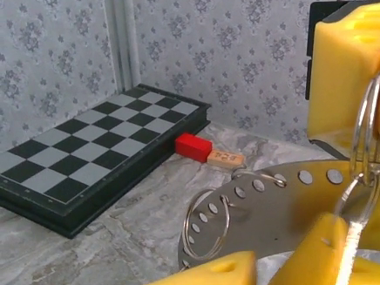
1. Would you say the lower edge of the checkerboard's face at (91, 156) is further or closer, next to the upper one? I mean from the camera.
Closer
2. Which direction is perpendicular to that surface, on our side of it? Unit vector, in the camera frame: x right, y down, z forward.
[-0.02, -0.83, -0.56]
